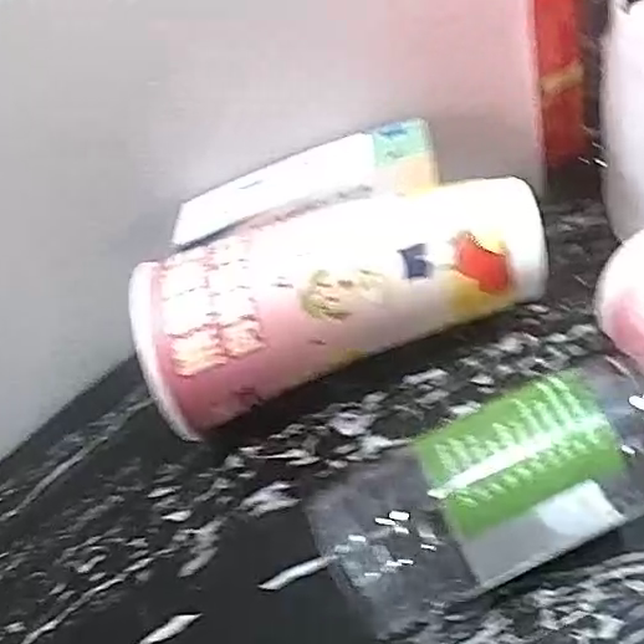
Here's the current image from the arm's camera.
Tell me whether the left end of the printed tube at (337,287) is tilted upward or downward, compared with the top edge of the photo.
Downward.

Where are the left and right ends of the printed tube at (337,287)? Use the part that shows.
(142,371) and (543,230)

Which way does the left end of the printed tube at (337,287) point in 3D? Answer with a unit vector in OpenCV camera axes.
[-0.95, 0.31, 0.01]

